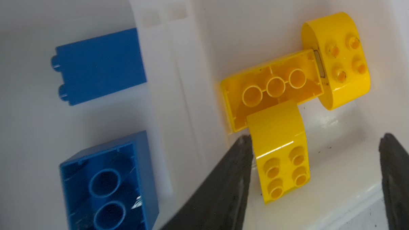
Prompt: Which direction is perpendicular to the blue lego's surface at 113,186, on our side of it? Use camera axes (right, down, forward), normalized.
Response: [-0.18, 0.20, -0.96]

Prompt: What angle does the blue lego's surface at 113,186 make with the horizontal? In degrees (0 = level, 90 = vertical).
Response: 5 deg

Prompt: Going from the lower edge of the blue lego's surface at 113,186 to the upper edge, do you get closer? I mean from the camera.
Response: Yes

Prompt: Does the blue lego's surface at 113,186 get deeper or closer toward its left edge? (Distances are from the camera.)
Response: Deeper

